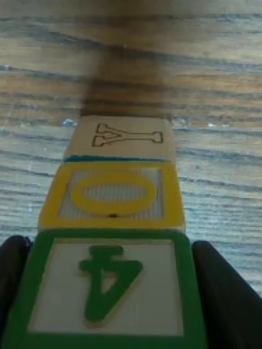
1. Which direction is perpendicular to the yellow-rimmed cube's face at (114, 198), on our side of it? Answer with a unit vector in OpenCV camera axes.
x=0.02, y=-0.87, z=-0.49
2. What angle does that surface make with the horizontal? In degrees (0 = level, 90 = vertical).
88°
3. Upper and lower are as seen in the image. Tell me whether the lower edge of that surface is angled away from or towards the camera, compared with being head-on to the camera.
towards the camera
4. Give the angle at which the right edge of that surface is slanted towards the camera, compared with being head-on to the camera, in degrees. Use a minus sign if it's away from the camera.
-1
